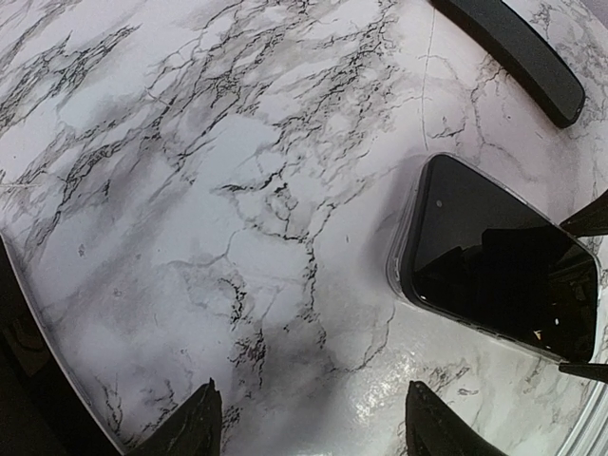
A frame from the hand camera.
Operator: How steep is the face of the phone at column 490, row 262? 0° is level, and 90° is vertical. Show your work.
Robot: Normal (right, down, forward): [0.10, -0.26, -0.96]
Up: [0.11, -0.24, -0.96]
Result: 1°.
